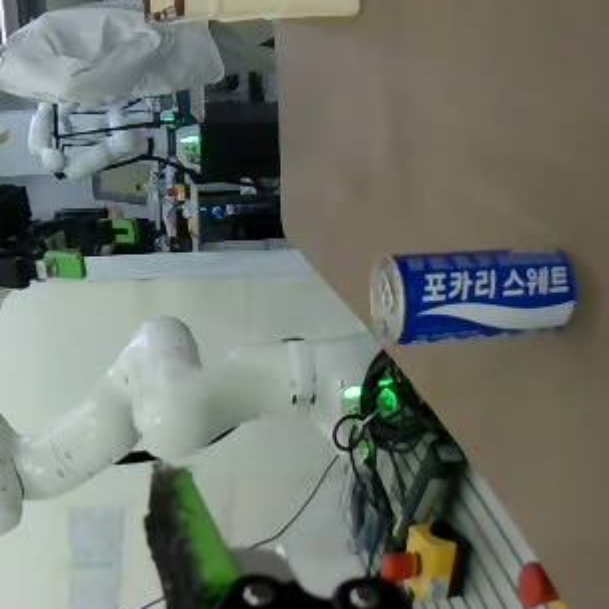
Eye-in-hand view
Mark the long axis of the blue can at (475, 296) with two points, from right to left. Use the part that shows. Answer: (576, 288) and (372, 302)
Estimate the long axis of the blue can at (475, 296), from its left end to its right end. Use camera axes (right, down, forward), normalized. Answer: [0.97, -0.06, 0.25]
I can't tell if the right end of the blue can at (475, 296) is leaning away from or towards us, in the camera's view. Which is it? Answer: away from us
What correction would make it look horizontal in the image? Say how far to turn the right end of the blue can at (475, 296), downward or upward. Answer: turn it downward by 4°
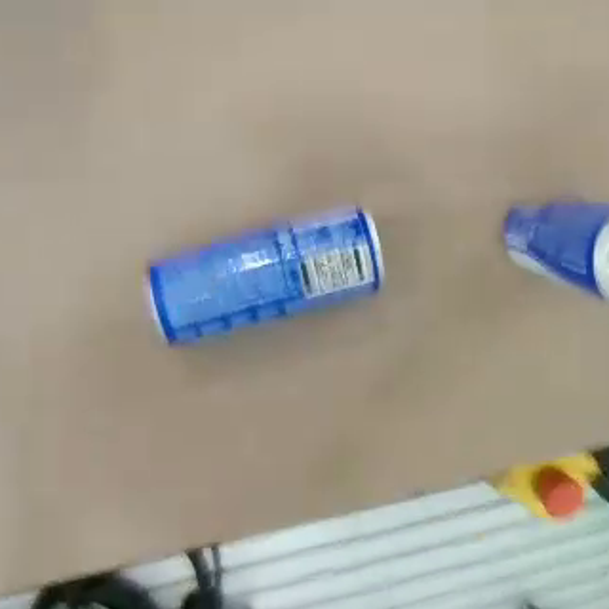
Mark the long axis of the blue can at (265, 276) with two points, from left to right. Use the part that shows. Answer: (151, 310) and (380, 246)
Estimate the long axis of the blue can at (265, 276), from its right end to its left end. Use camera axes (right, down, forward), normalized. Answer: [-0.97, 0.25, -0.04]
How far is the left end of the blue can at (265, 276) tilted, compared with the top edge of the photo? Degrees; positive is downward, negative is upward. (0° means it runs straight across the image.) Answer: 16
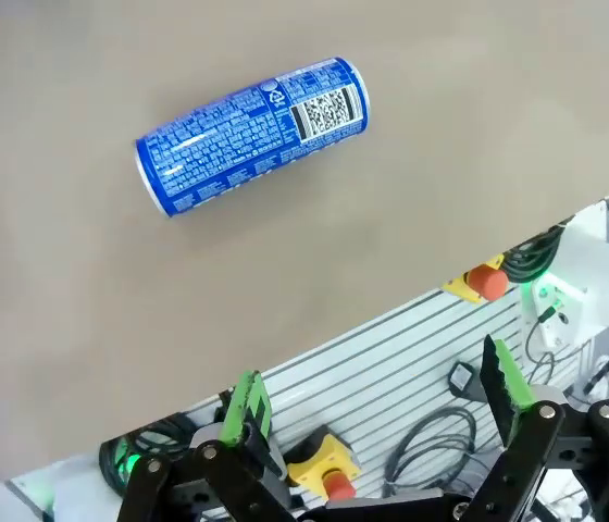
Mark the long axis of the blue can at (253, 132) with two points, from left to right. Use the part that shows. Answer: (146, 187) and (365, 87)
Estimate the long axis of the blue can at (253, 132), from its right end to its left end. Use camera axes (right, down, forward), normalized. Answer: [-0.88, 0.46, -0.11]
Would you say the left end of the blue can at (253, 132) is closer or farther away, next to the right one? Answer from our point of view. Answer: closer
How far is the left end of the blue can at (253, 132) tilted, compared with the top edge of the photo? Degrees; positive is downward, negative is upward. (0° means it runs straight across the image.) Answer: 24
